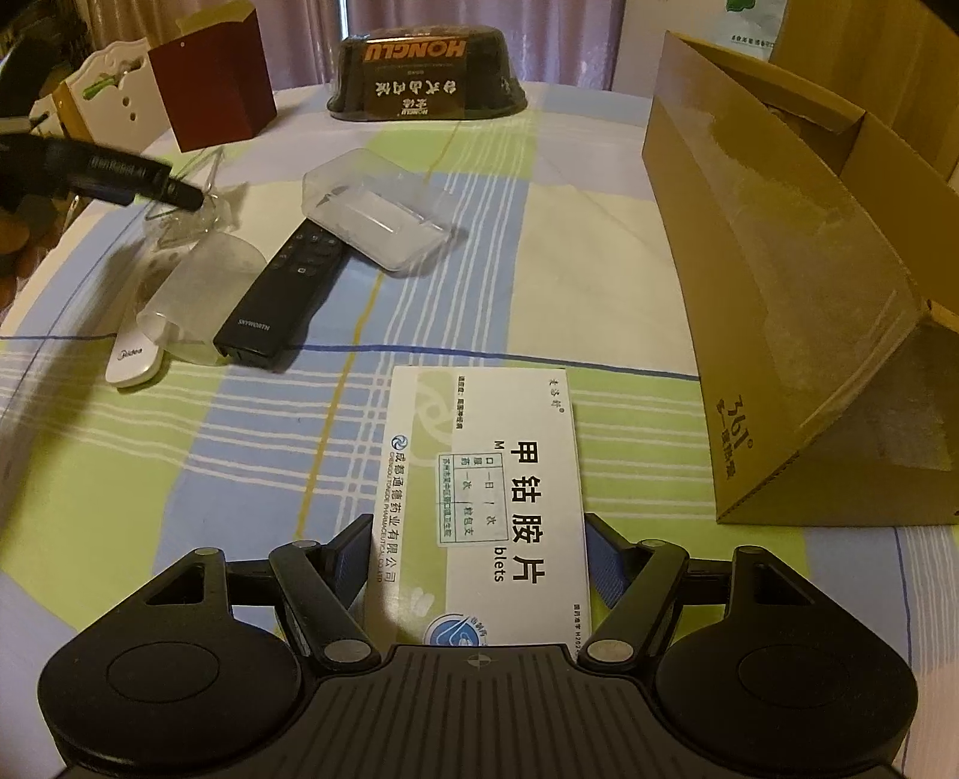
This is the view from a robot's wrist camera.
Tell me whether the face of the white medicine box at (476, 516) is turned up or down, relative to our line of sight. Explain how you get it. Normal (right, down, forward): x=-0.01, y=-0.55, z=-0.83
Result: Up.
